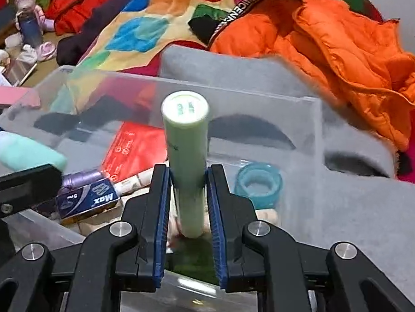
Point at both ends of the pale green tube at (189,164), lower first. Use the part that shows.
(192,237) and (185,90)
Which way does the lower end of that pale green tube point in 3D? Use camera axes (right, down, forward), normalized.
x=-0.02, y=0.61, z=0.79
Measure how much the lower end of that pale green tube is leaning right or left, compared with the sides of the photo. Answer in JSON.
{"direction": "right", "degrees": 3}
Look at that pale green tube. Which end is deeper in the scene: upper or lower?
lower
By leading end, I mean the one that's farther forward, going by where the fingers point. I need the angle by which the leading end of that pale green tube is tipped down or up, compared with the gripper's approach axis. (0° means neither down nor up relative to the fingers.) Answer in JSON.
{"direction": "down", "degrees": 63}
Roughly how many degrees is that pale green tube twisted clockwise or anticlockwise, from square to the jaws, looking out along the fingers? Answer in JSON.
{"direction": "anticlockwise", "degrees": 3}
